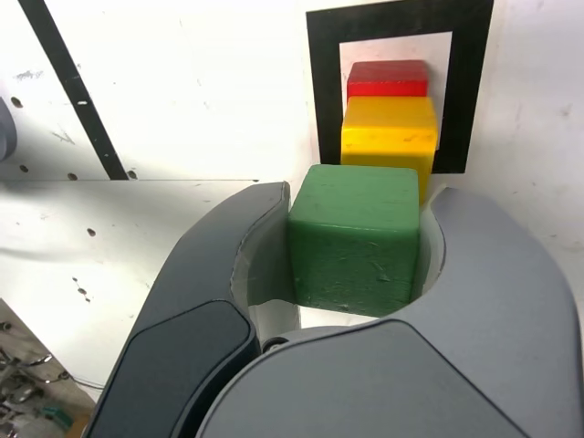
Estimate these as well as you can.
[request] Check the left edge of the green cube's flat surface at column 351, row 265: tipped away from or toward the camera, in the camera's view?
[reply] Away.
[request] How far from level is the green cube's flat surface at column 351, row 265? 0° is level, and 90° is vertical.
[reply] 5 degrees.
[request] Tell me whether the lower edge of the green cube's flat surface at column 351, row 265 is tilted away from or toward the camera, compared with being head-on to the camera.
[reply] Away.
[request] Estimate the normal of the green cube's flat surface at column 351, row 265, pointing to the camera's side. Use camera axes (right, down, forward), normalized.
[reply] [-0.26, 0.53, -0.80]
